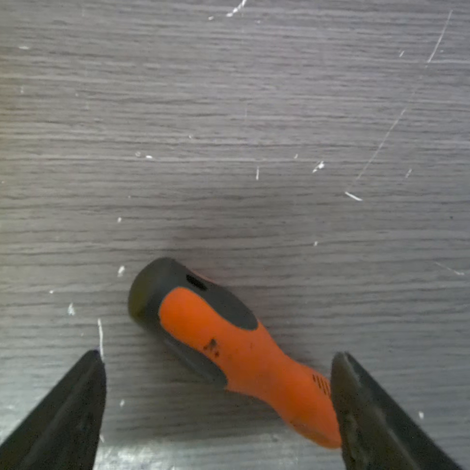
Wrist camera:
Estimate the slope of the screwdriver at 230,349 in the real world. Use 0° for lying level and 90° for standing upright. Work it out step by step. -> Ends: right 346,429; left 132,282
Axis, left to right (right, down, forward): (0.80, 0.55, 0.24)
Up: (0.11, 0.00, -0.99)
Result: 9°.
